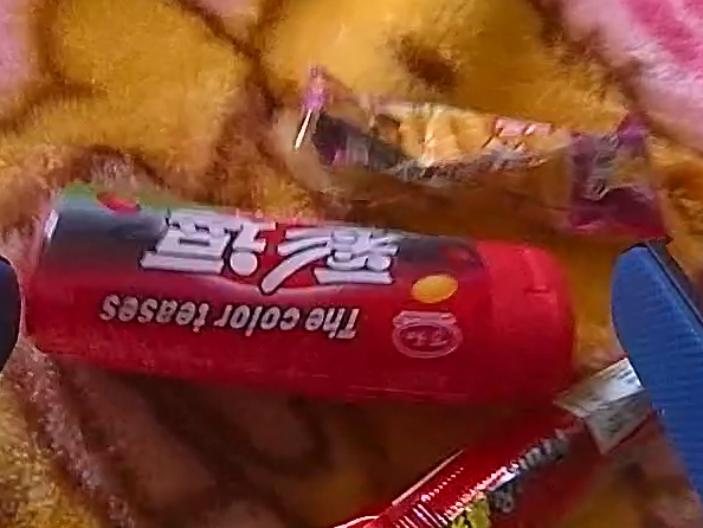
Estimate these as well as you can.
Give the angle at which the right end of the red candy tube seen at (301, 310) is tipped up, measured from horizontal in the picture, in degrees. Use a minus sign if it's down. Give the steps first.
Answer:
Ends: right (576, 326); left (28, 269)
Result: -6
